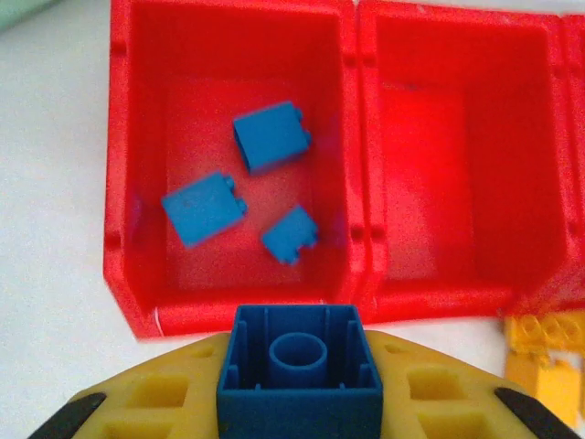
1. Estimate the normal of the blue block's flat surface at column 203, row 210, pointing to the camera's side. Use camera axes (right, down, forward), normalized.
[0.15, -0.07, -0.99]
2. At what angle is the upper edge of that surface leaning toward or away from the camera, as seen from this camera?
Away by 5°
